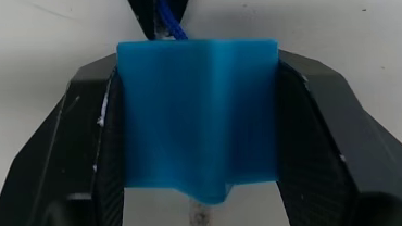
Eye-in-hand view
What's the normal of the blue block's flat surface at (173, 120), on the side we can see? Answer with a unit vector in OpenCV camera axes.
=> (-0.20, 0.17, -0.96)
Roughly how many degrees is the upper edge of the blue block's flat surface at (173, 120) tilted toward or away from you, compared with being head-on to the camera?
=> 11 degrees toward.
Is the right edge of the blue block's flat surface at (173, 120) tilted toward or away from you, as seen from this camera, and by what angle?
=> 16 degrees toward.
